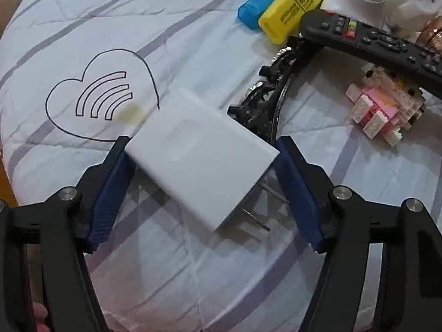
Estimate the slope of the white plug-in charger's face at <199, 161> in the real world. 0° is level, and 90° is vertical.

12°

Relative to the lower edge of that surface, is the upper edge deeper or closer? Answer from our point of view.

deeper

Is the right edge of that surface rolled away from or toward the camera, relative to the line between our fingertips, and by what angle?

8° toward

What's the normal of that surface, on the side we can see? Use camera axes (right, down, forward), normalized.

x=-0.05, y=-0.17, z=-0.98

